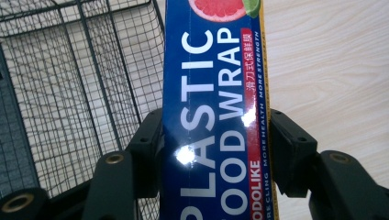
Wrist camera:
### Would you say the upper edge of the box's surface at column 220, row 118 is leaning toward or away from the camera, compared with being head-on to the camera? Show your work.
Normal (right, down, forward): [-0.10, -0.19, -0.98]
Result: Away from the camera.

